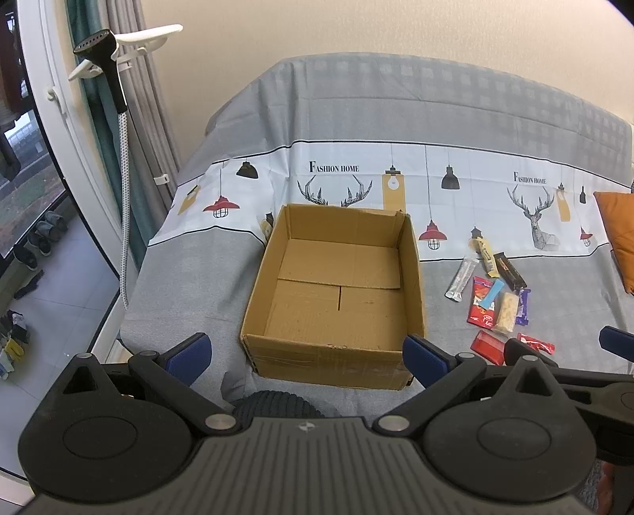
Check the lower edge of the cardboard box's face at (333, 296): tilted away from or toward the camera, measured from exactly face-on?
Toward the camera.
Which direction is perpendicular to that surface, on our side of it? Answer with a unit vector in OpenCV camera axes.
x=-0.01, y=-0.67, z=-0.74
